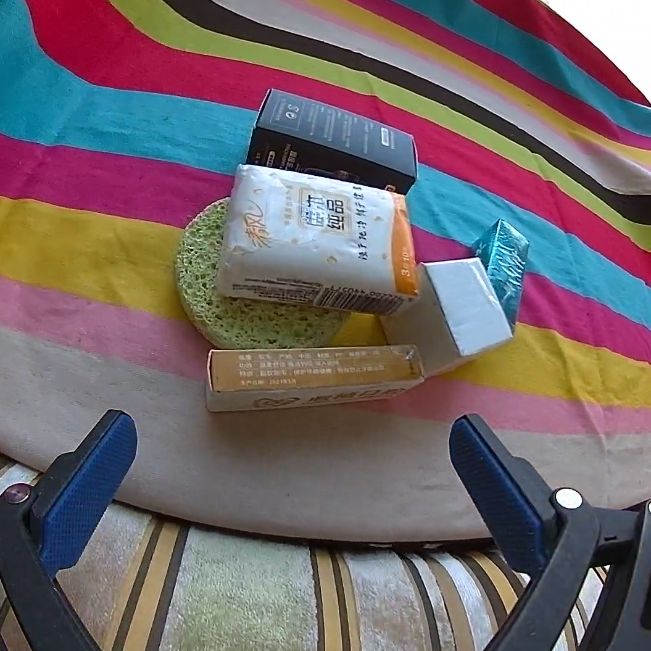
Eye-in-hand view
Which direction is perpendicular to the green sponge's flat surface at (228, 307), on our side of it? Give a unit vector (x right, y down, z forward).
x=0.32, y=-0.35, z=-0.88

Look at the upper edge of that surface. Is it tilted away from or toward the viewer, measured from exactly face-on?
Away

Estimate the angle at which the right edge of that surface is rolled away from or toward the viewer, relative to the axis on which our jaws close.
13° away

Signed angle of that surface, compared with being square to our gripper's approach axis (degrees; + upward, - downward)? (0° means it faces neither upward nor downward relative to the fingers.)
39

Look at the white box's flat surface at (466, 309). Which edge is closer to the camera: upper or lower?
Lower

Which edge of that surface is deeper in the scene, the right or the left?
Right

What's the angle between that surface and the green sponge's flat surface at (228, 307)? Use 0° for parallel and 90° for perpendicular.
1°

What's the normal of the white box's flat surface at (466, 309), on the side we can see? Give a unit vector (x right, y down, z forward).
x=0.31, y=-0.36, z=-0.88

